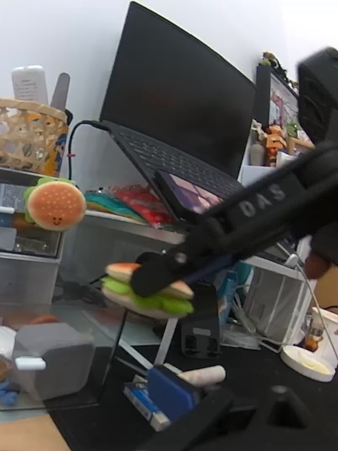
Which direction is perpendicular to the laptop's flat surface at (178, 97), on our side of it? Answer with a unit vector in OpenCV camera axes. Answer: x=0.64, y=0.25, z=-0.73
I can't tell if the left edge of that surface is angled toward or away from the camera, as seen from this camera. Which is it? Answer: Toward
